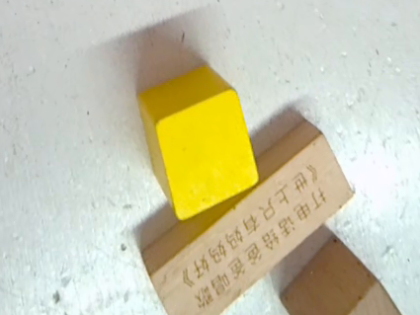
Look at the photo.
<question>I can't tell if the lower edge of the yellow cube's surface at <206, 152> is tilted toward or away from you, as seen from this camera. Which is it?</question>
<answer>away</answer>
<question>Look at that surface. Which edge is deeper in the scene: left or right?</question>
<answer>right</answer>
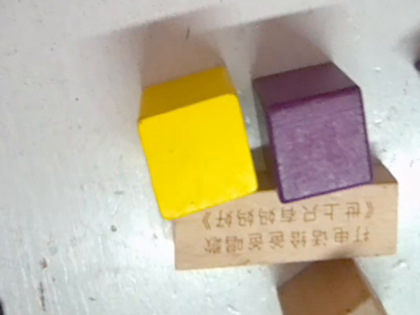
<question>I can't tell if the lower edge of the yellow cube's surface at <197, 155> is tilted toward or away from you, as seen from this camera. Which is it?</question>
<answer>away</answer>
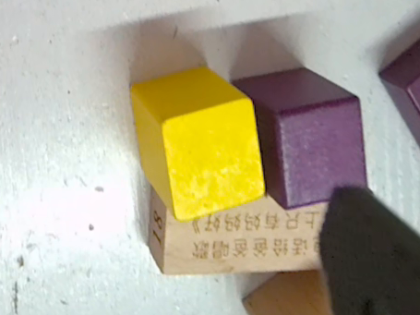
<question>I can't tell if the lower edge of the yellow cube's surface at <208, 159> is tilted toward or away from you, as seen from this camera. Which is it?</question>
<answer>away</answer>
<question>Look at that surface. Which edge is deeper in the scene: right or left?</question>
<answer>right</answer>
